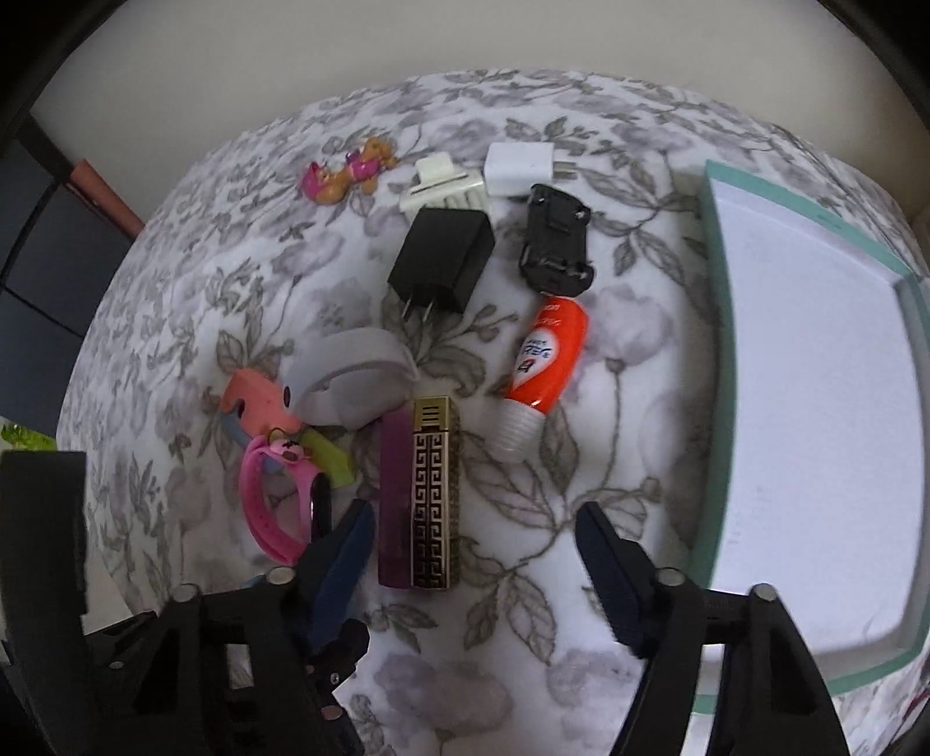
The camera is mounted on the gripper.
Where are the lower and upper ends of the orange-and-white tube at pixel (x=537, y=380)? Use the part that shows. (x=504, y=462) and (x=569, y=298)
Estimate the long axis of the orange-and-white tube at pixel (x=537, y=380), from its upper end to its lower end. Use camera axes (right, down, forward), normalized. x=-0.40, y=0.91, z=-0.15
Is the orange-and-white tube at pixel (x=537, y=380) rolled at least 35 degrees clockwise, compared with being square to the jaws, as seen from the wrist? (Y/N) N
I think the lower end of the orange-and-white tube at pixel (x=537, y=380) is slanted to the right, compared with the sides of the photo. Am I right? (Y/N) N
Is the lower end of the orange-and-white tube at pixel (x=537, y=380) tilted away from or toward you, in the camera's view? Toward.
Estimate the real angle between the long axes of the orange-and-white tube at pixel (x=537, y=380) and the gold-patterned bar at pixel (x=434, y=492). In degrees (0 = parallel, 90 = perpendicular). 26 degrees.
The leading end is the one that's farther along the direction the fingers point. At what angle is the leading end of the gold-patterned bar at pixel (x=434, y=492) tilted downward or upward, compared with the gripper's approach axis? 58 degrees up.
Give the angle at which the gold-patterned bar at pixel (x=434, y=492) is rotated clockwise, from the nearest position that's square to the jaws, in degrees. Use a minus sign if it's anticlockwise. 0
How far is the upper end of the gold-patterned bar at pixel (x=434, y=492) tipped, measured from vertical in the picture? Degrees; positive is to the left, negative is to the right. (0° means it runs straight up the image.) -1
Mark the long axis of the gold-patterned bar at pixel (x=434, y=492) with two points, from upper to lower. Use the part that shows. (x=436, y=396) and (x=434, y=589)
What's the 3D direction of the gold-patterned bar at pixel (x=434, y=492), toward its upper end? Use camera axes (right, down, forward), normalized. x=0.01, y=-0.92, z=0.38
